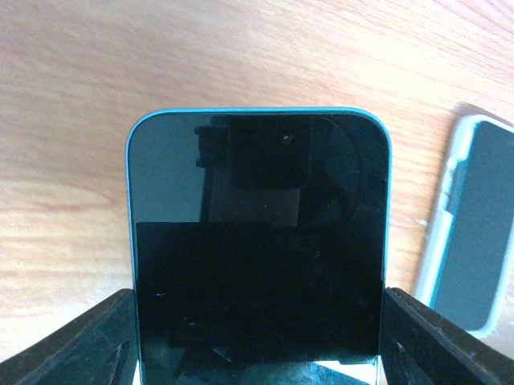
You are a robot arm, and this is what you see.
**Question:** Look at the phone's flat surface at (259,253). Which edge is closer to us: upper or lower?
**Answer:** The upper edge.

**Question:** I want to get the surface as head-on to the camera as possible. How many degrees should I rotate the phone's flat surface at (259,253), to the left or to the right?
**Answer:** Turn it 2° to the left.

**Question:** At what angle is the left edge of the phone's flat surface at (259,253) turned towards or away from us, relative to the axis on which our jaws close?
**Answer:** 2° towards us.

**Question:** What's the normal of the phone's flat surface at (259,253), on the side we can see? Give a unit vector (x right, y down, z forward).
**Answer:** x=0.03, y=0.07, z=-1.00

